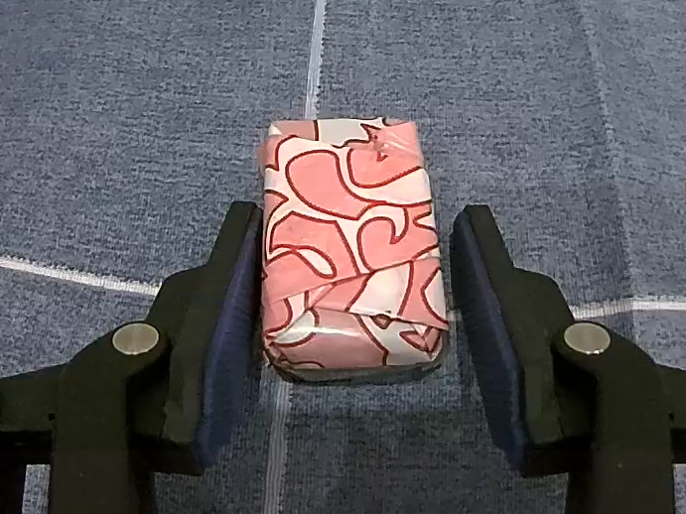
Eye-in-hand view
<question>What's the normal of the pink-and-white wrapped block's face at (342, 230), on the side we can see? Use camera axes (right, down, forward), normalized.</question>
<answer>(0.01, -0.36, -0.93)</answer>
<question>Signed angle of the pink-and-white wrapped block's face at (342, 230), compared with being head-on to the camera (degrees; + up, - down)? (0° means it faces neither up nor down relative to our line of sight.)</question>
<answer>24</answer>
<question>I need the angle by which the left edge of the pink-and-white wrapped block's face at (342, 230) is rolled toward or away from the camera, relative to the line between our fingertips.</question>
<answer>toward by 1 degree</answer>
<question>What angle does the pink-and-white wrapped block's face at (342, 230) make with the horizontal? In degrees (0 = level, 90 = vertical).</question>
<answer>1 degree</answer>
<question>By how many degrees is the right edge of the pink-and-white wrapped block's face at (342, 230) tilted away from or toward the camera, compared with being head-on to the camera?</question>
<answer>0 degrees</answer>
